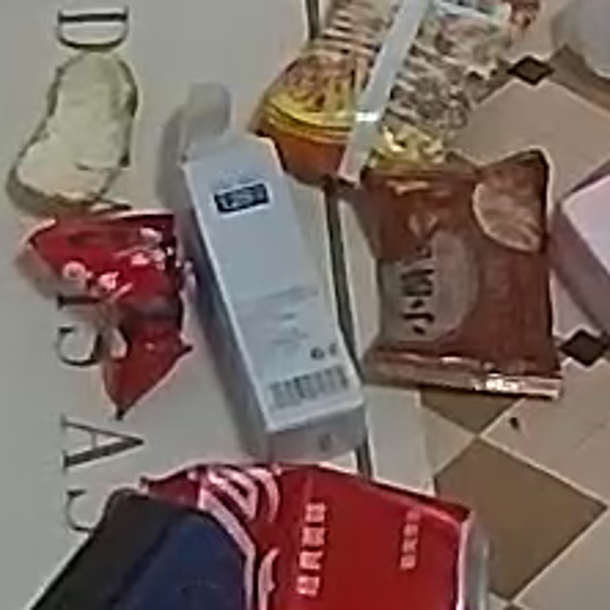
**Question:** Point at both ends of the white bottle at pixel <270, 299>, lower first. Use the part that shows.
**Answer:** <328, 472> and <217, 125>

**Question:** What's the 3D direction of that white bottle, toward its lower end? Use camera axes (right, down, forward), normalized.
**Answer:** [0.28, 0.87, -0.41]

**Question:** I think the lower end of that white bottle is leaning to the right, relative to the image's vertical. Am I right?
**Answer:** Yep.

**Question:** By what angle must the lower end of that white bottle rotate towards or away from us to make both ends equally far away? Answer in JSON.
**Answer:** {"turn": "away", "degrees": 25}

